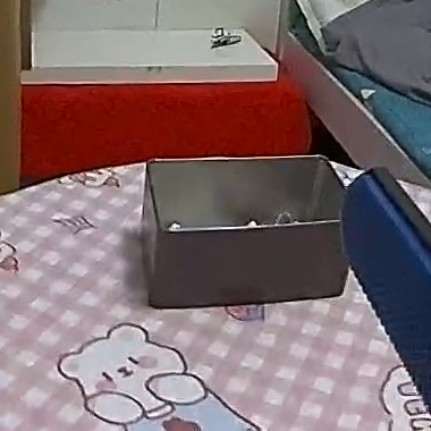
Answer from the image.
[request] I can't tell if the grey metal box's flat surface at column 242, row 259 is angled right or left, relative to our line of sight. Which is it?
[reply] Right.
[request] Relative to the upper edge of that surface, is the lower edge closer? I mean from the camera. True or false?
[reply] False.
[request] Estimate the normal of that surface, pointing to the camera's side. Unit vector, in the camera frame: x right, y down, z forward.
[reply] (0.20, 0.54, -0.82)
